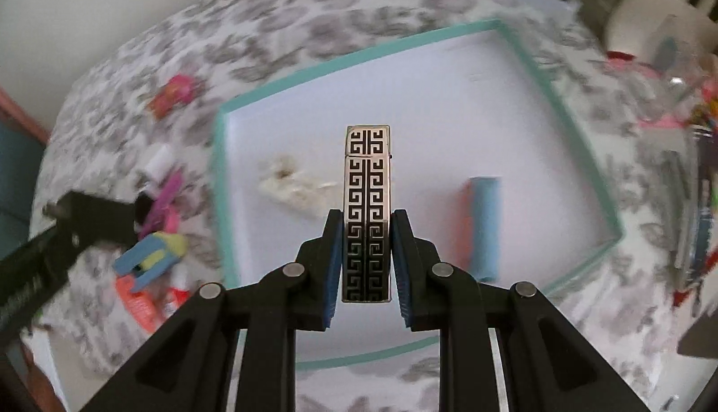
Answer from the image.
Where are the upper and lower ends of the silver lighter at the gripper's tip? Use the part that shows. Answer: (x=366, y=125) and (x=368, y=303)
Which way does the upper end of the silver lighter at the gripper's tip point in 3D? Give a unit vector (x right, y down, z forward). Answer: x=0.00, y=-0.98, z=0.18
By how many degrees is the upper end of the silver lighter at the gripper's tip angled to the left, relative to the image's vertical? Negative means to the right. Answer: 0
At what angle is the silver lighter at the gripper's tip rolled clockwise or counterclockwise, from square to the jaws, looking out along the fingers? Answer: CCW by 1 deg
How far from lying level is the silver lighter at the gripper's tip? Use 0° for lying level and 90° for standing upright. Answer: 3 deg
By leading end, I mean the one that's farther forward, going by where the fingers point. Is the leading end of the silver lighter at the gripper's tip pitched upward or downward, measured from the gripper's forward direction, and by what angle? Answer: up by 52 deg
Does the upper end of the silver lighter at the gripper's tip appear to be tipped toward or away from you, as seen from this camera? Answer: away
